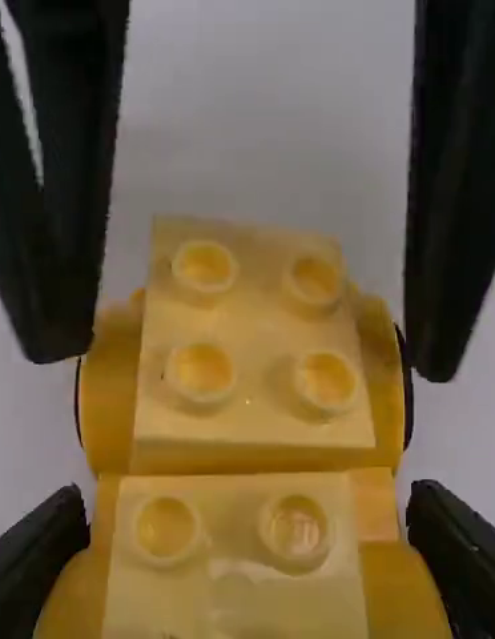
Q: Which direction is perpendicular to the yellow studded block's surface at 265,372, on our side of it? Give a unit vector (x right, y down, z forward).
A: x=0.10, y=-0.48, z=-0.87
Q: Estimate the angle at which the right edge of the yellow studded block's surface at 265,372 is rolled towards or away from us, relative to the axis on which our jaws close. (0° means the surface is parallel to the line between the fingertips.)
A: Away by 6 deg
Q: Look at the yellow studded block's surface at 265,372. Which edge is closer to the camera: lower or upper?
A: Lower
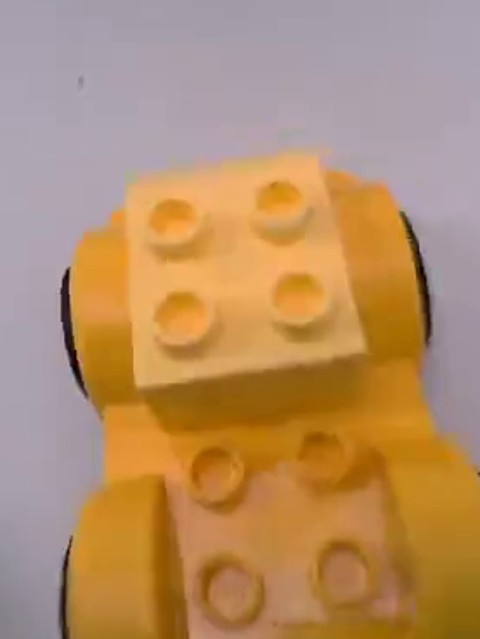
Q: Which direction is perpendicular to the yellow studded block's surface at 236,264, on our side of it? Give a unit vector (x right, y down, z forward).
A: x=-0.10, y=-0.42, z=-0.90
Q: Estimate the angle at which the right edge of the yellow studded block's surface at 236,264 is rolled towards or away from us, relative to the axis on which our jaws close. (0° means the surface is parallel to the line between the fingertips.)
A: Towards by 6 deg
